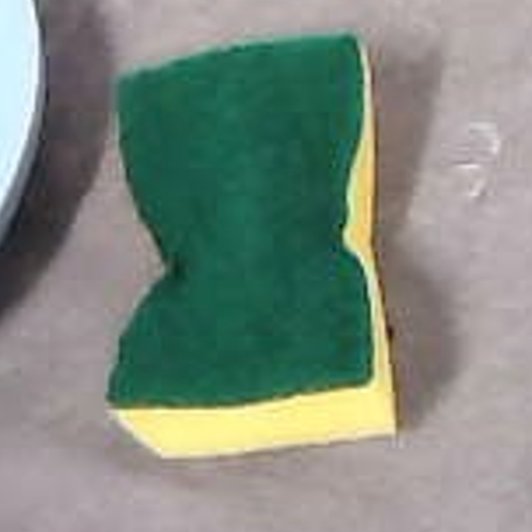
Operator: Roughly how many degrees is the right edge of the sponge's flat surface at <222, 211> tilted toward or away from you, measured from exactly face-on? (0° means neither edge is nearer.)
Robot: 13 degrees toward.
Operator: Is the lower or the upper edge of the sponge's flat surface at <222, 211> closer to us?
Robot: Lower.
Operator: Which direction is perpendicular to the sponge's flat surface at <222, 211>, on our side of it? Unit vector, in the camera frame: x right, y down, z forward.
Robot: x=-0.18, y=-0.38, z=-0.91
